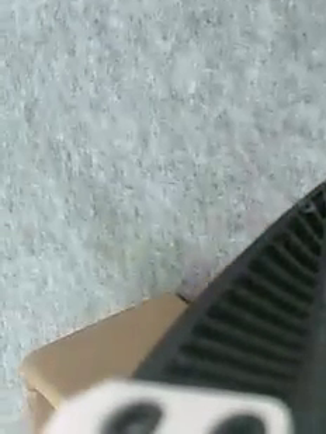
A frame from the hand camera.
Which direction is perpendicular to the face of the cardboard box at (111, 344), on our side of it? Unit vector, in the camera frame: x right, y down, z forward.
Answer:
[0.01, -0.88, -0.48]
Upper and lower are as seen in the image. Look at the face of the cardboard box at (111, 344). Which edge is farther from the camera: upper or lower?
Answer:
upper
